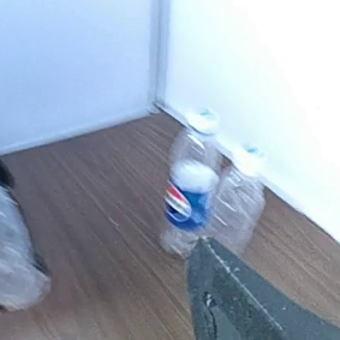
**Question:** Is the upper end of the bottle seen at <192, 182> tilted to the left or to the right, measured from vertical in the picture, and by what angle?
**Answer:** 10° to the right.

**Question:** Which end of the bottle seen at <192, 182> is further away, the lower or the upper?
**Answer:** The lower end.

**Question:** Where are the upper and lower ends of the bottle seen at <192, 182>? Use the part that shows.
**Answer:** <203, 109> and <177, 255>

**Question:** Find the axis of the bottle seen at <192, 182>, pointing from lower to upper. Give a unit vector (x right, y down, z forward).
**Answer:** x=0.11, y=-0.87, z=-0.48

